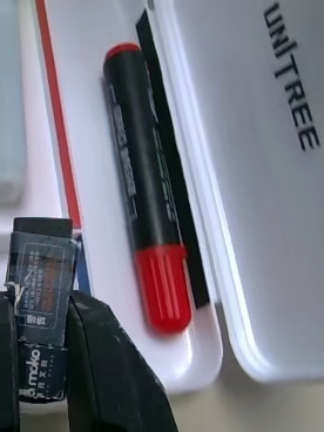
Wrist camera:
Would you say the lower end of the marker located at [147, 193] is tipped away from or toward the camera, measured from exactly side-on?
toward the camera
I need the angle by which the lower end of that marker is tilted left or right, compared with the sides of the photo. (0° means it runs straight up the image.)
right by 10 degrees
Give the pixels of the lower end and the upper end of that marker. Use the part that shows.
[173, 333] and [119, 44]
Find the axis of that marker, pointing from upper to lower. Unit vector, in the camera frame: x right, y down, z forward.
[0.19, 0.93, -0.33]
